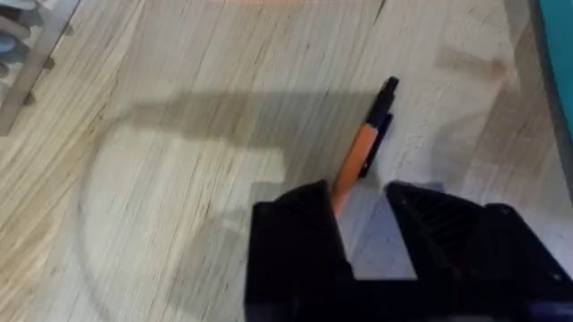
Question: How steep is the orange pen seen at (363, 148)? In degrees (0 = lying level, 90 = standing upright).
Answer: 2°

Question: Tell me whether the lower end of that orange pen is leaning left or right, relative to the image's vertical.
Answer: left

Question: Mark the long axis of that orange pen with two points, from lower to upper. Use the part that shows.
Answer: (331, 214) and (397, 78)

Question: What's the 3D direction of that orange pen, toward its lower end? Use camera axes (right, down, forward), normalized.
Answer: [-0.42, 0.90, 0.04]

